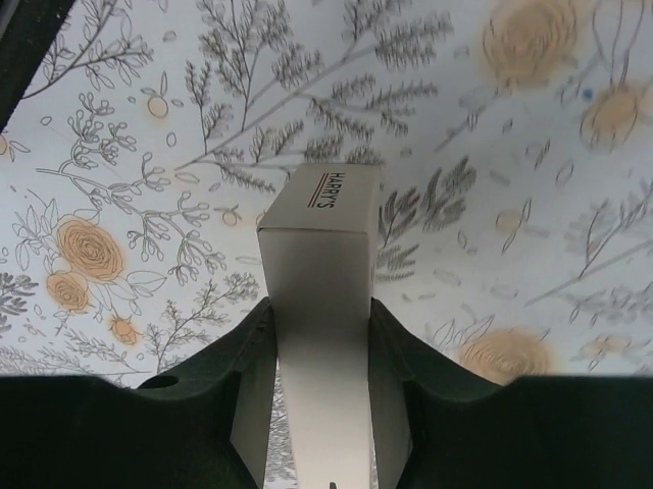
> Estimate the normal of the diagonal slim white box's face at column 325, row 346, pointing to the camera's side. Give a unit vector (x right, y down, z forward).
[-0.16, 0.49, -0.86]
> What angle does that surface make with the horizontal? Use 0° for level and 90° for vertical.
3°
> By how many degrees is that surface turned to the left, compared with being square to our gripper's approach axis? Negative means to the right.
9
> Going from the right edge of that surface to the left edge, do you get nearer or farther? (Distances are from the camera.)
farther
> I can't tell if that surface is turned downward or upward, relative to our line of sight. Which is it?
downward
